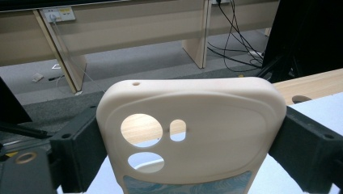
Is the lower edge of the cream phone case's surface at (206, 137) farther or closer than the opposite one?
farther
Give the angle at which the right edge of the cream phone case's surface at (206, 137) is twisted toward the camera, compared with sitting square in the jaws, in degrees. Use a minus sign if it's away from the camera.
-1
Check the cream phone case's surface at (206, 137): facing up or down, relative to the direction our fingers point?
down
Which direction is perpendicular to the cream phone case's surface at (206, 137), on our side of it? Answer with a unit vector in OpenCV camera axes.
[0.01, 0.43, -0.90]
